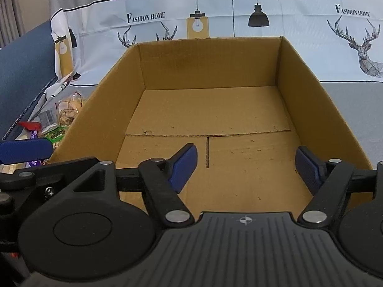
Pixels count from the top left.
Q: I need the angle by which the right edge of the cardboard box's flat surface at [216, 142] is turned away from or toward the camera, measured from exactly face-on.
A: 6 degrees toward
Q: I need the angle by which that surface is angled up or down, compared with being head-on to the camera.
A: 44 degrees up
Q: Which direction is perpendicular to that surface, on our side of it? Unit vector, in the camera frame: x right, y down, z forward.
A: x=-0.15, y=-0.69, z=-0.71
